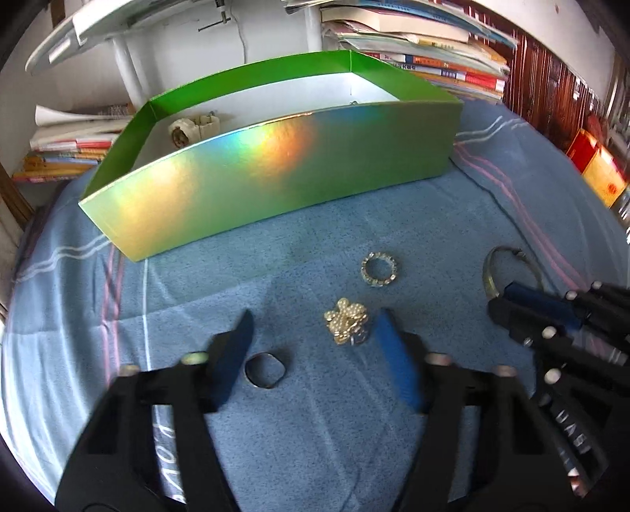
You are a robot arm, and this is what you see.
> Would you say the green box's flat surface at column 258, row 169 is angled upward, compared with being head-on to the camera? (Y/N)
N
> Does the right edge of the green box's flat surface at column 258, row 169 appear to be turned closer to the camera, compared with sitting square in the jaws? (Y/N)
N
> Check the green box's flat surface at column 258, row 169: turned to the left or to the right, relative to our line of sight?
To the right
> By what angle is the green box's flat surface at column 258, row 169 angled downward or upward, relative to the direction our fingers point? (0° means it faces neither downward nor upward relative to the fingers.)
40° downward
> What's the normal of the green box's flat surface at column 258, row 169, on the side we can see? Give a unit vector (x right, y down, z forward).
x=0.30, y=0.80, z=-0.51
